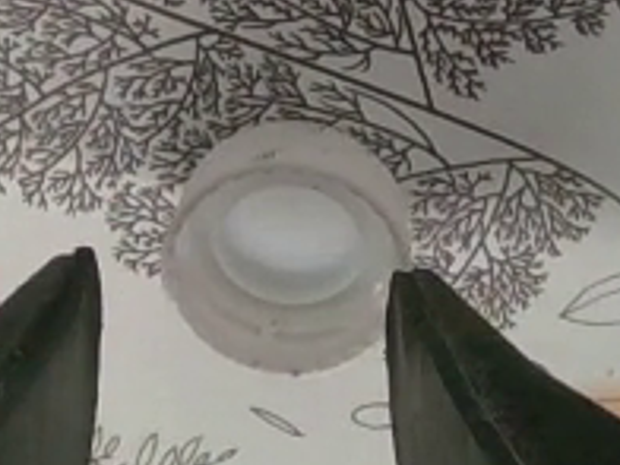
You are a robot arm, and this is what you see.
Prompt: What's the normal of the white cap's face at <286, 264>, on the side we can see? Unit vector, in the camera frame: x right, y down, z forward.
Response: [-0.03, 0.48, -0.88]

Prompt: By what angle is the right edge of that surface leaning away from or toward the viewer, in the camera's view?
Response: 3 degrees toward

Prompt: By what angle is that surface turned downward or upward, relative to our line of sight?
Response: 30 degrees down

